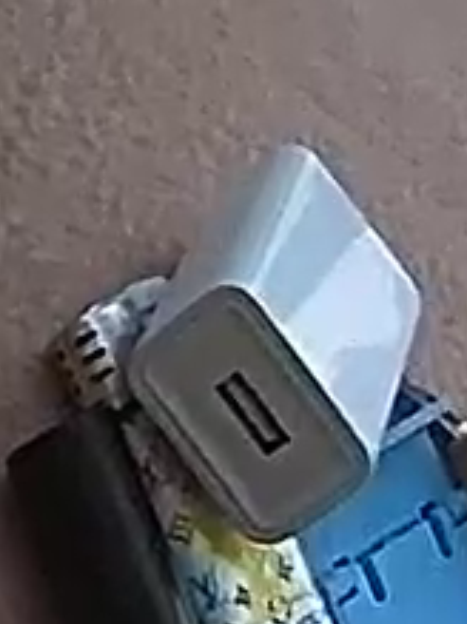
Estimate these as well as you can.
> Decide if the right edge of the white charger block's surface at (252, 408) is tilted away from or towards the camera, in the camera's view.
towards
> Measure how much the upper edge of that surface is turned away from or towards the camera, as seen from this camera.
29° towards
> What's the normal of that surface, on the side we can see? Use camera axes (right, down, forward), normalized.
x=-0.22, y=0.43, z=-0.88
